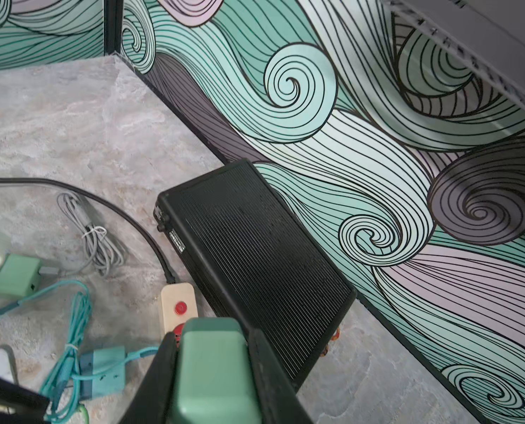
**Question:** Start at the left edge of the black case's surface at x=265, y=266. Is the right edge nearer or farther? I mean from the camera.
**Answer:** farther

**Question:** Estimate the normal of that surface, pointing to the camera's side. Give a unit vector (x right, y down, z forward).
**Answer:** (0.52, -0.51, -0.69)

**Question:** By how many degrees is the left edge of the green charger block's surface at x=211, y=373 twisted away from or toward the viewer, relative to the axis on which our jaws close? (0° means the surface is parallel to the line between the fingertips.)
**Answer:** 3 degrees toward

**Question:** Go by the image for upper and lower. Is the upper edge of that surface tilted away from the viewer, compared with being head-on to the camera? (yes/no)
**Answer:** yes

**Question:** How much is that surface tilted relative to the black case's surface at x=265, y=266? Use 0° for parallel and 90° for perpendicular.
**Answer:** 45 degrees

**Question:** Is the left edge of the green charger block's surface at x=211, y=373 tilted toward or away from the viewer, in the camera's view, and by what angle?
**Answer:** 5 degrees toward

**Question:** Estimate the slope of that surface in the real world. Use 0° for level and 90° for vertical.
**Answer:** 44 degrees

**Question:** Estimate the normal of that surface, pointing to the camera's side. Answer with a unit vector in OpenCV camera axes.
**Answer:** (0.11, -0.97, -0.23)

